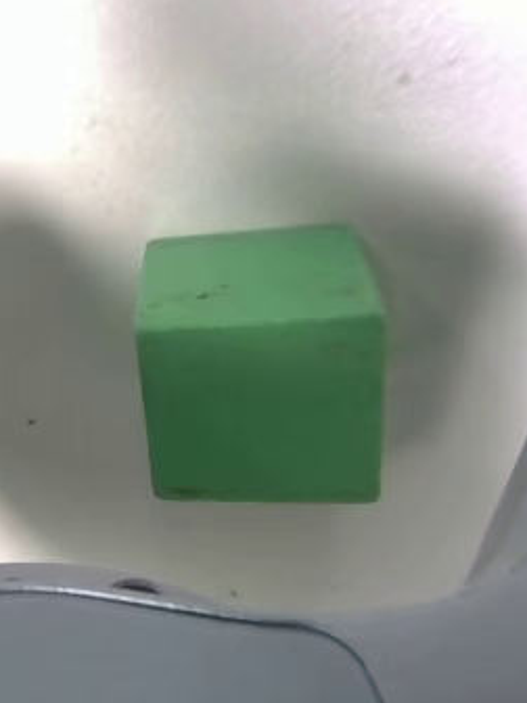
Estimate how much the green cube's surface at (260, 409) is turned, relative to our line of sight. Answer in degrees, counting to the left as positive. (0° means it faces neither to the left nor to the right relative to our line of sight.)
-6

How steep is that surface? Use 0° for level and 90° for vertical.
2 degrees.

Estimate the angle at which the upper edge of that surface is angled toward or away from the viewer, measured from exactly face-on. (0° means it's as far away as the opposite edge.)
Toward by 32 degrees.

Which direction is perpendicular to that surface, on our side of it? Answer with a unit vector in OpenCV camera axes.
x=0.10, y=0.46, z=-0.88

